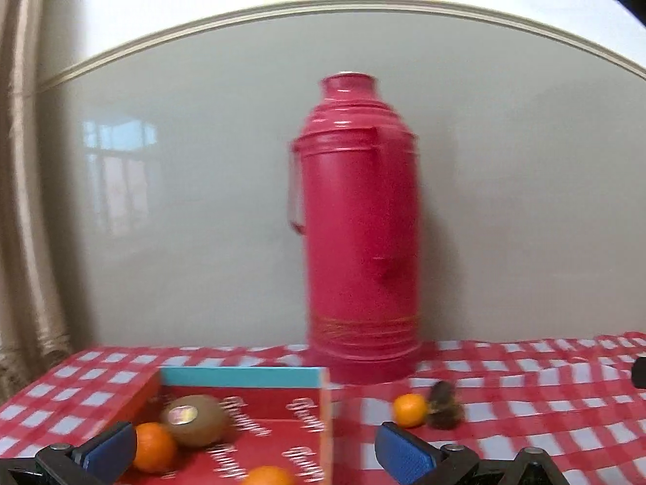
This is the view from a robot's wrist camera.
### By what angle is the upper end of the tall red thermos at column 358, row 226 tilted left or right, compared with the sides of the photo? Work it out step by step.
Ends: upper column 347, row 72; lower column 356, row 383
Result: 2 degrees left.

